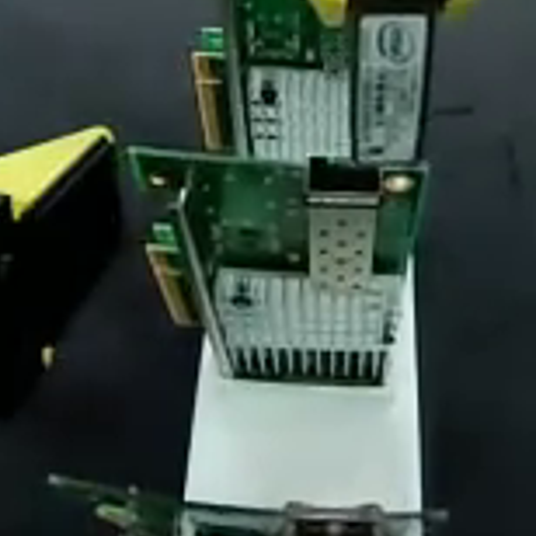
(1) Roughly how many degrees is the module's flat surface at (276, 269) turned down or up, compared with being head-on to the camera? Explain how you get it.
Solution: Normal (right, down, forward): (-0.11, 0.83, -0.54)
Result: 57° down
